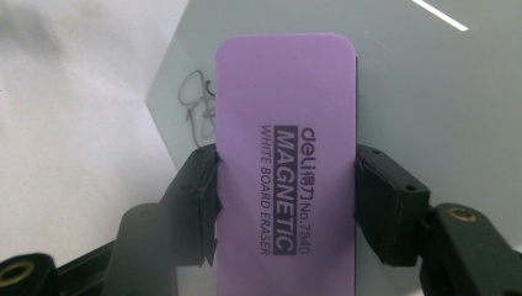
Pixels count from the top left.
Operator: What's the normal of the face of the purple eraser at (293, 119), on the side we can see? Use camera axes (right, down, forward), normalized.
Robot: (-0.12, -0.09, -0.99)
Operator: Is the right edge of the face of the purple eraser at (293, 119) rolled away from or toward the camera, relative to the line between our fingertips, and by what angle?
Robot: Toward the camera by 7 degrees.
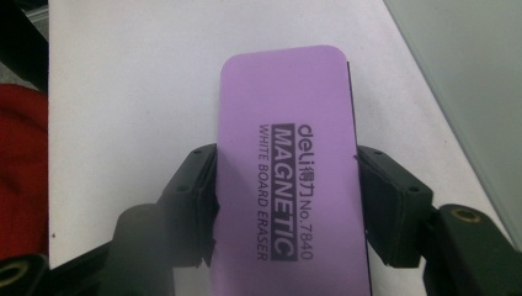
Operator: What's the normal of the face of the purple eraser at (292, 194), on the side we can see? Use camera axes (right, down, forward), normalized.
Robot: (-0.16, -0.24, -0.96)
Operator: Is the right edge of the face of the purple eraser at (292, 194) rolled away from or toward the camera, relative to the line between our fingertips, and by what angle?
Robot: Toward the camera by 10 degrees.
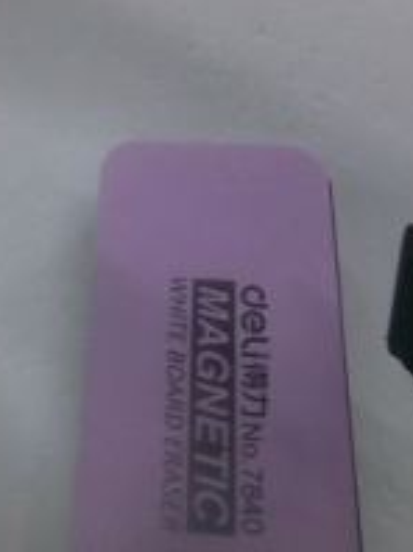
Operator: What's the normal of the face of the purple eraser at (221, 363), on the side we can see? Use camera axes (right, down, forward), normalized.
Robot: (0.07, -0.31, -0.95)
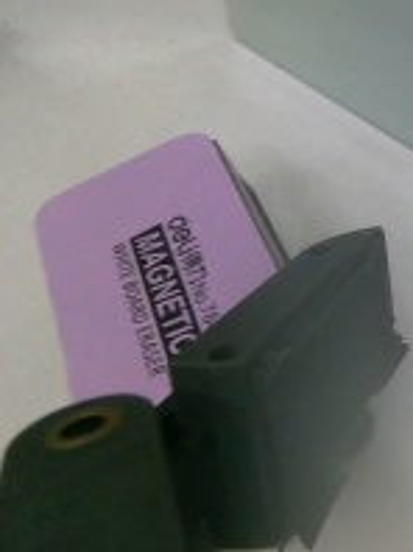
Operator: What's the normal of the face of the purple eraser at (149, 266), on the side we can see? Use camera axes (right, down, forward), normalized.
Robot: (-0.51, -0.52, -0.69)
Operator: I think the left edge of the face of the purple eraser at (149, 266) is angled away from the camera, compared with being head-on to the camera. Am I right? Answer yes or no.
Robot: Yes.
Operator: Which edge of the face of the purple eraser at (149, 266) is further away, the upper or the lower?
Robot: The upper edge.
